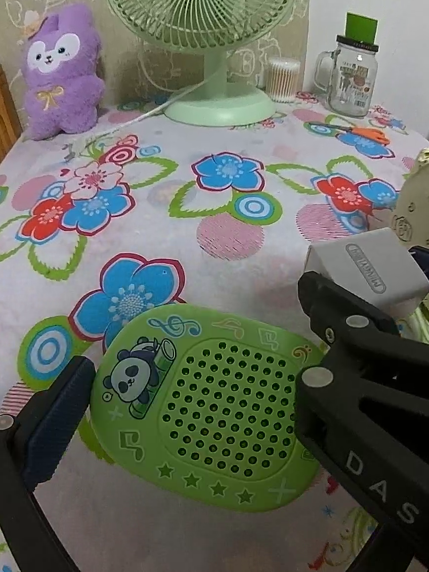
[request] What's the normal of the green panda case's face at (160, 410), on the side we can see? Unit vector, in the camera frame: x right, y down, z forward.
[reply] (0.00, -0.53, -0.85)
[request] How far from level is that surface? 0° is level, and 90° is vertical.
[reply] 5 degrees
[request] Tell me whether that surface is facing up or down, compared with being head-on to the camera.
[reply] up
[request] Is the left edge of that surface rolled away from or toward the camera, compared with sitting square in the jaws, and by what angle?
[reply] 1 degree away from the camera
